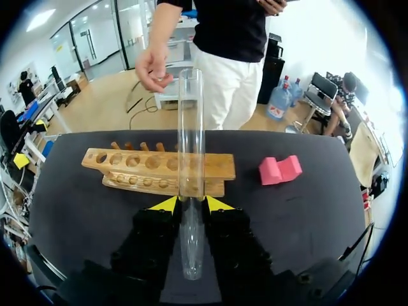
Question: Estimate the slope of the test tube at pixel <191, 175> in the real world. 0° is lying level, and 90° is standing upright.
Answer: 29°.

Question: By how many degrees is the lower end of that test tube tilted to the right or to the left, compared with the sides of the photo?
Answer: Right by 1°.

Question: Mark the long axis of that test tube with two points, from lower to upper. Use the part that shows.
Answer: <193, 280> and <191, 68>

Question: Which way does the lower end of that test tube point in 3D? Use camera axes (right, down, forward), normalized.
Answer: (0.02, 0.99, -0.11)

